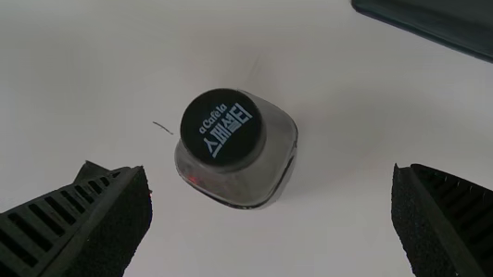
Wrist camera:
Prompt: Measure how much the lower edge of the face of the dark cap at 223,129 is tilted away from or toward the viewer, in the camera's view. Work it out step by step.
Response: Normal (right, down, forward): (-0.11, -0.21, -0.97)
Result: 14° toward.

